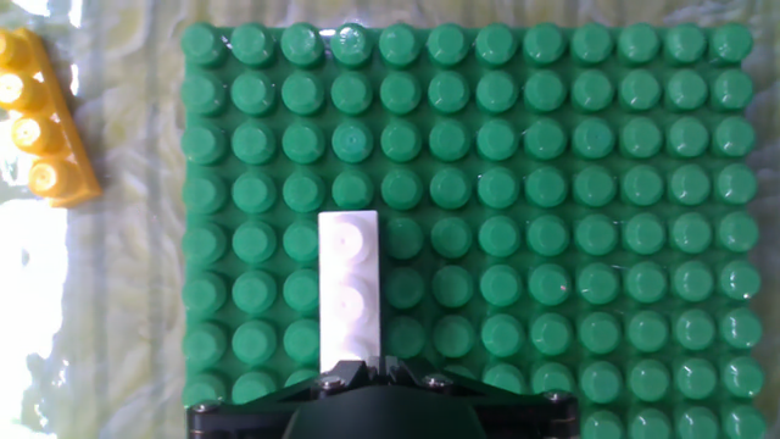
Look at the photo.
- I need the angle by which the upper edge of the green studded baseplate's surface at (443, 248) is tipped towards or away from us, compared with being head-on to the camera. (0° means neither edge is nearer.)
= 0°
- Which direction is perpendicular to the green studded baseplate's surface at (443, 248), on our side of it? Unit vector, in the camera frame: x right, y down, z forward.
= [0.02, -0.05, -1.00]
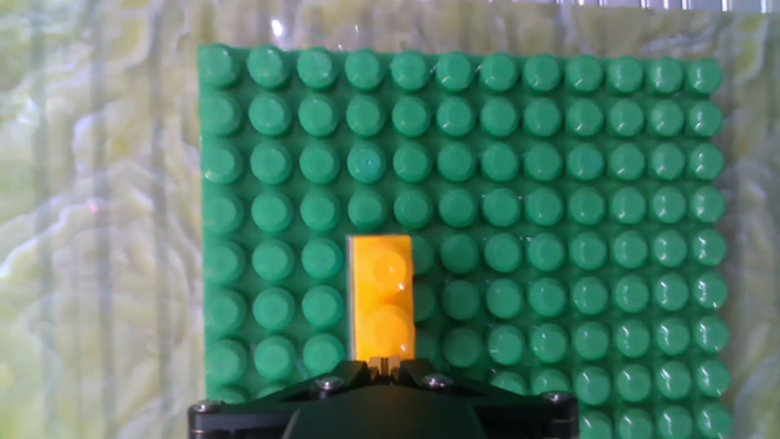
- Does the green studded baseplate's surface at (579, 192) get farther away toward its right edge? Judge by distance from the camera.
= Yes
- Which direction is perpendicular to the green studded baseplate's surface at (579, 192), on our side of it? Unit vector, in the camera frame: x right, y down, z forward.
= [0.13, -0.02, -0.99]
